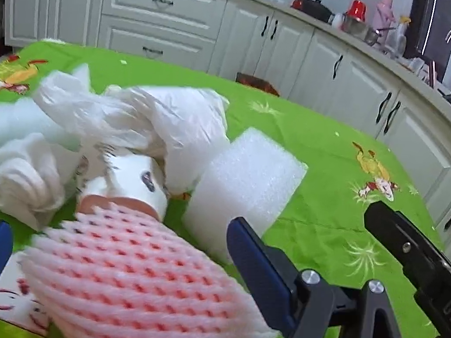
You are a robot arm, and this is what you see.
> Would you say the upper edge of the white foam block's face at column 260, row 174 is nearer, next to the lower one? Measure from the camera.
No.
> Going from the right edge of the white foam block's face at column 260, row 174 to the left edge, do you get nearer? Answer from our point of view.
Yes.
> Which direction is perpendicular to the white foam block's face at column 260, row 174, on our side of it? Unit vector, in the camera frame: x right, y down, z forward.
x=0.32, y=-0.56, z=-0.77
